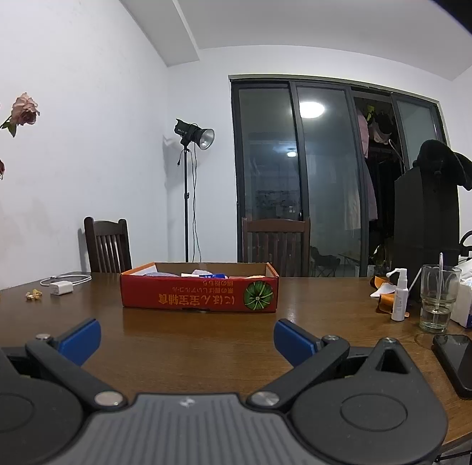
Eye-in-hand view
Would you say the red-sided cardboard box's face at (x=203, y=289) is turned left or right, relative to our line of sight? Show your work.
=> Normal (right, down, forward): x=-0.07, y=0.05, z=-1.00
Result: left
